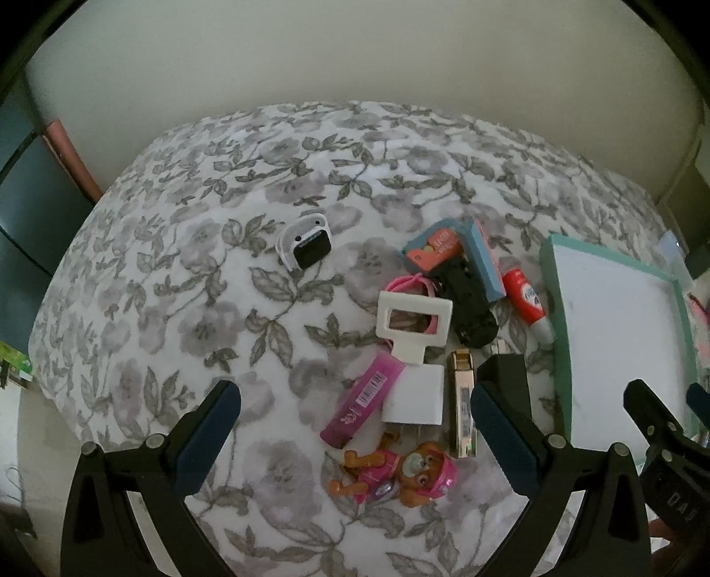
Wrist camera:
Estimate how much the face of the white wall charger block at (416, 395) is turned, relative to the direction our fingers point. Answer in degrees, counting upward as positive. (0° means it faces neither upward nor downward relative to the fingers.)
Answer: 39
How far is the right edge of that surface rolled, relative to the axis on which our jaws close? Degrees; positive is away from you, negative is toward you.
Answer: -5
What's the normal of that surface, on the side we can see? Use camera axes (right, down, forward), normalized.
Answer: x=-0.06, y=-0.45, z=-0.89
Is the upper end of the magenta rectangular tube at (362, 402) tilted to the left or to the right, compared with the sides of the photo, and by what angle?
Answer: 35° right.
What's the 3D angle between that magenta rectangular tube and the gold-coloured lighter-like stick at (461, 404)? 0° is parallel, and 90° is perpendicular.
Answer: 40°.
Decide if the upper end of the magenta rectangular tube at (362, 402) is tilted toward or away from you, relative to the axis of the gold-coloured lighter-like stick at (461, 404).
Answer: Toward.
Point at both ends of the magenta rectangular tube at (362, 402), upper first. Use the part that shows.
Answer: (393, 357) and (330, 446)
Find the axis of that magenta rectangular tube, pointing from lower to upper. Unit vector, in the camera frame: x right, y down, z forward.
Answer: x=0.52, y=-0.85, z=-0.06
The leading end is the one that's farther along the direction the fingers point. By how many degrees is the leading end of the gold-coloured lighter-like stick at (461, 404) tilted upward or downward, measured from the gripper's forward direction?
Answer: 53° up.
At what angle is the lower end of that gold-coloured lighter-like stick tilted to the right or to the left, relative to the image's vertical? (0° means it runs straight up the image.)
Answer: 1° right.
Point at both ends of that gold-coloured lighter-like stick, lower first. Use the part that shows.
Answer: (460, 458) and (458, 349)
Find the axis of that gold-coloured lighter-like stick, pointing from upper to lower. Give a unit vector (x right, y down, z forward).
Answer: x=-0.03, y=0.90, z=-0.43
